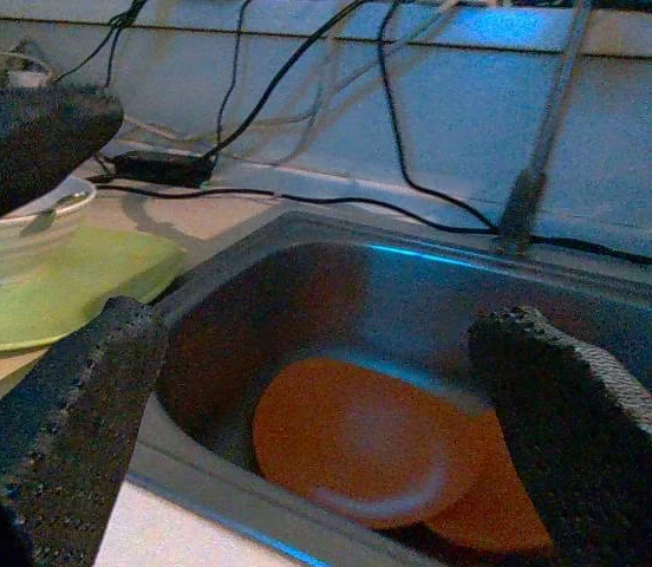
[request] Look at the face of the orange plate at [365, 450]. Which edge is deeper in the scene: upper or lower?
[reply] The upper edge.
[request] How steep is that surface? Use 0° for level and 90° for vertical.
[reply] 4°.
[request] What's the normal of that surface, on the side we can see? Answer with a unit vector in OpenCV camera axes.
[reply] [0.02, -0.89, -0.46]
